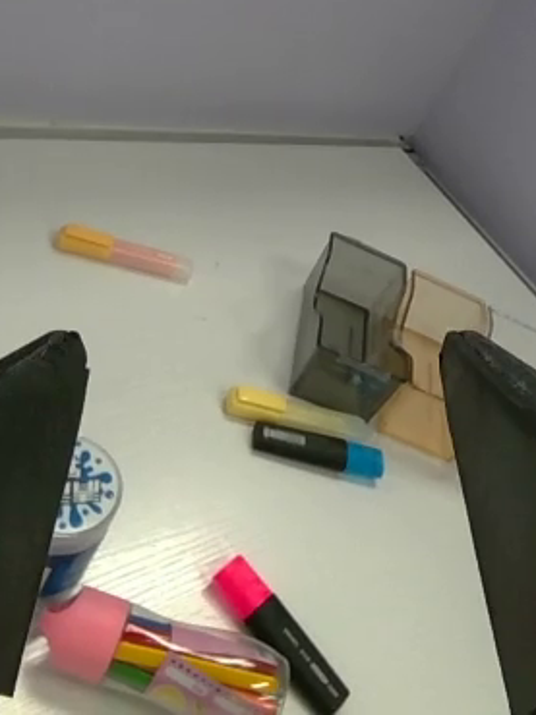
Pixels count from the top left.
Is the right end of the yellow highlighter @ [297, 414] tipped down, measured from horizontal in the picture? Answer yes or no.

yes

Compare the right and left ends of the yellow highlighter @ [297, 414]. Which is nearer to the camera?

the left end

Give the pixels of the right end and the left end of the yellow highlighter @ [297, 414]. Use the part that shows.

[369, 431] and [226, 397]

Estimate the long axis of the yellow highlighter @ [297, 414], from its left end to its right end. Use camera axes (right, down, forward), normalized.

(0.86, 0.24, 0.46)

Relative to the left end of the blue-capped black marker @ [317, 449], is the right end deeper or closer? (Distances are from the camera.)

deeper

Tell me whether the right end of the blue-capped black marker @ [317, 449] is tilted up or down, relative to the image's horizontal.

down

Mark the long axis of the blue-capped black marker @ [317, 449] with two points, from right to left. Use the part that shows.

[384, 465] and [252, 434]

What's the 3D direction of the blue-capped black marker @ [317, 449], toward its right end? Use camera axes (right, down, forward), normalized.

(0.94, 0.25, 0.23)

